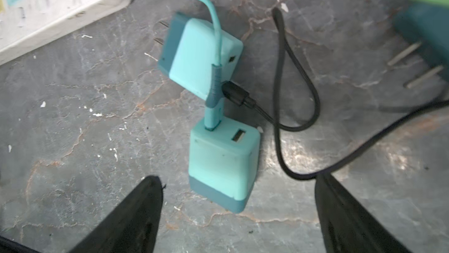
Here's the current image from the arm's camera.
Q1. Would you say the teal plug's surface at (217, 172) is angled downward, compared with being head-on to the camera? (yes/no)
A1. Yes

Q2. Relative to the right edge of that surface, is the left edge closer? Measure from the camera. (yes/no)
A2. No

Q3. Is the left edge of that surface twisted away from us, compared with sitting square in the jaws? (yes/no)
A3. Yes

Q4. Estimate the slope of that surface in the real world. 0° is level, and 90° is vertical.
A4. 5°

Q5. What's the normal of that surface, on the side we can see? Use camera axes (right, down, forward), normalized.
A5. [-0.45, 0.40, -0.80]

